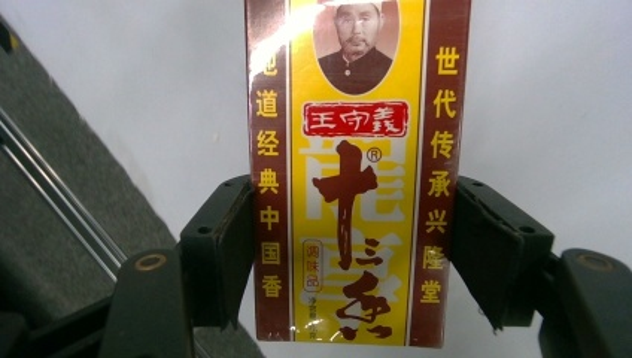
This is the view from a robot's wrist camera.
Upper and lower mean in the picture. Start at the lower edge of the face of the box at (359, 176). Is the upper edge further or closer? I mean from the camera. closer
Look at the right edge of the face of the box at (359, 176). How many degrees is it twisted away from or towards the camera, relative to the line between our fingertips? 4° towards
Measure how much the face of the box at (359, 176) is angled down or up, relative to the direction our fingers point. 8° up
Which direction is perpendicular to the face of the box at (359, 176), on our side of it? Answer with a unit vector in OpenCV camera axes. [-0.07, 0.16, -0.98]
